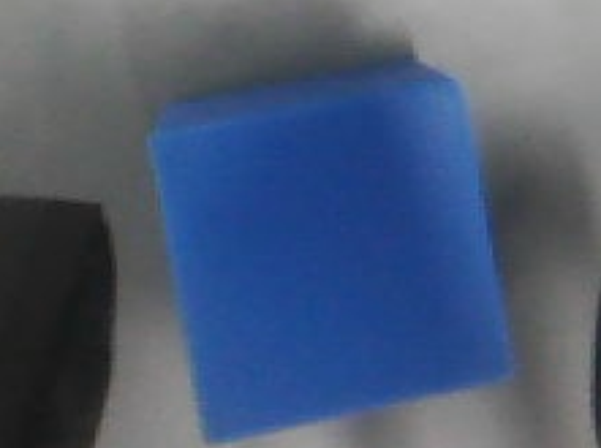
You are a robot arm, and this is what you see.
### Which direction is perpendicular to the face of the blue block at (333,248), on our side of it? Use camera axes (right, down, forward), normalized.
(0.08, 0.17, -0.98)

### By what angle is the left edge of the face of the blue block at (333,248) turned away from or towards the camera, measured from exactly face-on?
towards by 6 deg

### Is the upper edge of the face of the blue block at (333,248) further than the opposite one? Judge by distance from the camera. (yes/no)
no

